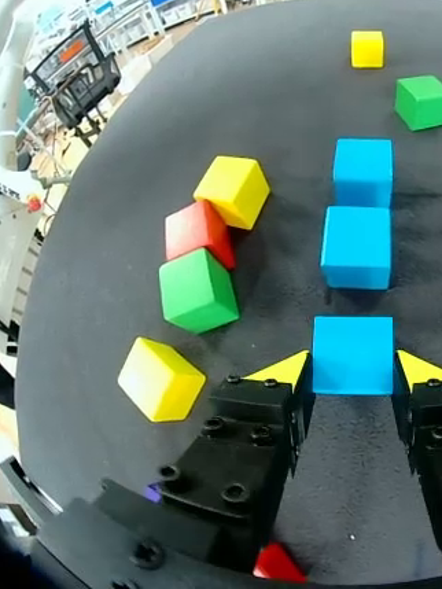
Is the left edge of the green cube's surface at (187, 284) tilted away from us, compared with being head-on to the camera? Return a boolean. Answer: true
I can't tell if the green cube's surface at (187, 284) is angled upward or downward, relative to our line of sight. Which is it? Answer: up
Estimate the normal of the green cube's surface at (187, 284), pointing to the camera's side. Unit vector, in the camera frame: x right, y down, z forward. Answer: (-0.44, -0.31, -0.84)
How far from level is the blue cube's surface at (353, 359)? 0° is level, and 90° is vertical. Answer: 4 degrees
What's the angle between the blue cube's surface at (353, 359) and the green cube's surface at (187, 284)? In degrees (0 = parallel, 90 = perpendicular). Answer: 3 degrees
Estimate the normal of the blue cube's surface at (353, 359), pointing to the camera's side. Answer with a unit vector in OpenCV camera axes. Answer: (-0.40, -0.33, -0.85)
